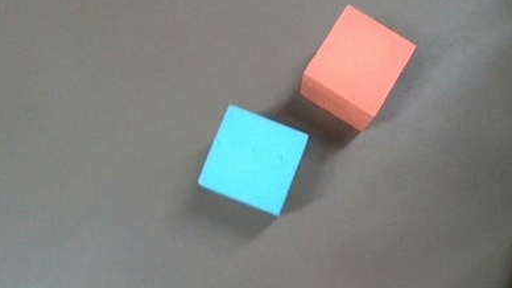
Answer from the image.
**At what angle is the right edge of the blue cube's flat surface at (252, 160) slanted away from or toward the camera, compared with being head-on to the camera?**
toward by 3 deg

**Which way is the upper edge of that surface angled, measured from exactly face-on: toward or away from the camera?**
away

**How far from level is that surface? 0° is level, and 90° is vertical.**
1 deg

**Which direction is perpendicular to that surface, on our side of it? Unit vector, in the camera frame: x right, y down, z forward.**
(-0.05, -0.19, -0.98)

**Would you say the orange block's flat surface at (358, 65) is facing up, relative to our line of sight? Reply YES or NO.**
YES

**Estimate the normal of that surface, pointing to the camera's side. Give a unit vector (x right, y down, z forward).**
(-0.05, -0.17, -0.98)

